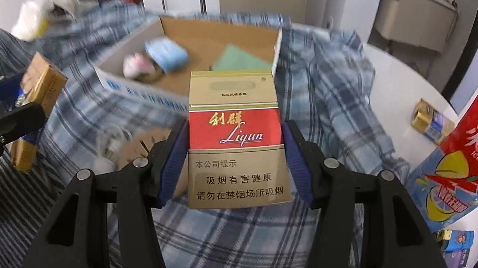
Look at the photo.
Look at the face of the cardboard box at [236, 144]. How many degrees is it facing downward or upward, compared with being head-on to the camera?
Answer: 11° up
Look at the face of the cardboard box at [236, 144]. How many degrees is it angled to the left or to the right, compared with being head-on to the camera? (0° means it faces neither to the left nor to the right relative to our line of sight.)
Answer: 1° right
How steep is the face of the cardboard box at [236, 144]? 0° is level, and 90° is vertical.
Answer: 21°
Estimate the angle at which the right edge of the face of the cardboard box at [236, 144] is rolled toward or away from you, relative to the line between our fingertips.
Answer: 0°
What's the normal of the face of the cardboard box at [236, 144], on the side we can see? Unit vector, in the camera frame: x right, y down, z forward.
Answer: [0.03, -0.24, -0.97]
